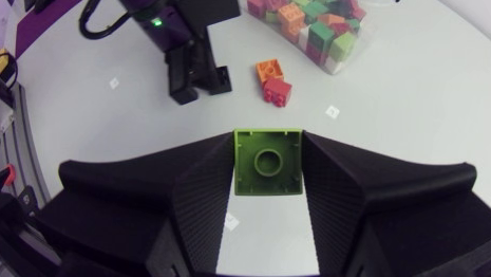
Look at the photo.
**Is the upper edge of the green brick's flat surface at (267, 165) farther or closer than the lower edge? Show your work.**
Normal (right, down, forward): [-0.02, 0.10, -1.00]
Result: closer

